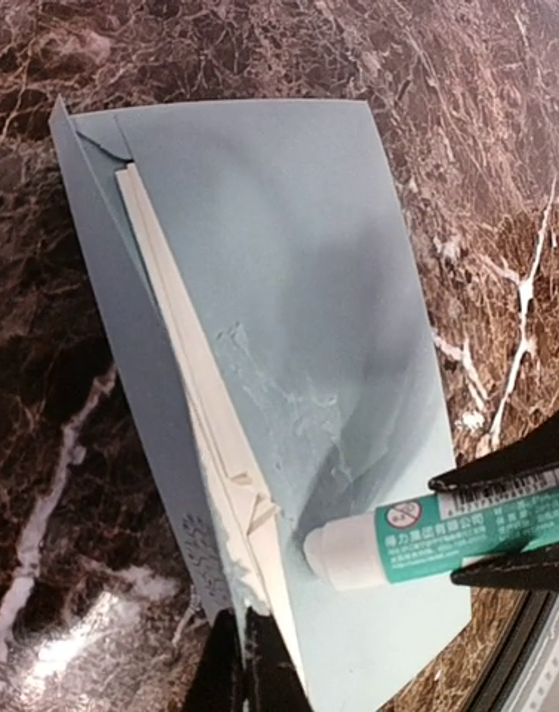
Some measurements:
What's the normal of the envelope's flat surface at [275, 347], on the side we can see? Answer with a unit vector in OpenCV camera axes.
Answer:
[0.59, -0.03, -0.80]
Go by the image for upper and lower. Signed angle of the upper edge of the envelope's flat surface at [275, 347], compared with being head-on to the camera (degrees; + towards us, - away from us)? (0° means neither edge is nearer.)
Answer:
-3
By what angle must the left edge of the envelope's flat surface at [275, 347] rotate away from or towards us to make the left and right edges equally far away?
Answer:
turn it 36 degrees away from us
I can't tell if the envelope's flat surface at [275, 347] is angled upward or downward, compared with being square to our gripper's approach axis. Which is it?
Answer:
up
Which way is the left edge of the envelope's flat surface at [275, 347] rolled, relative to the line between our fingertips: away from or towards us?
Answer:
towards
